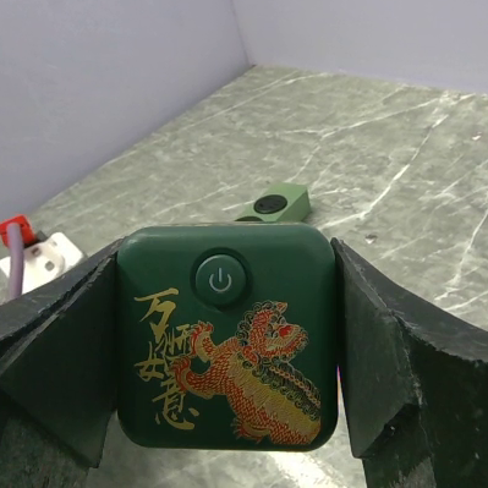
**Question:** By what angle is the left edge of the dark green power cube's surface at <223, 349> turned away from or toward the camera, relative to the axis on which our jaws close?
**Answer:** 3° away from the camera.

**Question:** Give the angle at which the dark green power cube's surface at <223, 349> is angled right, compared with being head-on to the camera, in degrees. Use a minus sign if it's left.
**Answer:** -6

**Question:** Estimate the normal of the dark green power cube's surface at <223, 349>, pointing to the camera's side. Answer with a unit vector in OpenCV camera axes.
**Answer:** x=-0.07, y=-0.01, z=-1.00

